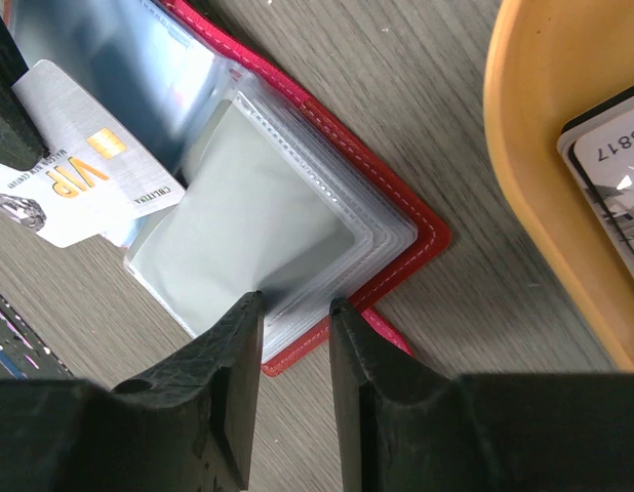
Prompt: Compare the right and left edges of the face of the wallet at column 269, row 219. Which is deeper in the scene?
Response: The left edge.

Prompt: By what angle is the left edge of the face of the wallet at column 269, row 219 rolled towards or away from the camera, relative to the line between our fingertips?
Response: 25° away from the camera.

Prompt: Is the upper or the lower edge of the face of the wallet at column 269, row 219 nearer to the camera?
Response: The upper edge.

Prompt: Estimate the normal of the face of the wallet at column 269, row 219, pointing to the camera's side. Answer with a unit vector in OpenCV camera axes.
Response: (-0.40, 0.40, -0.82)

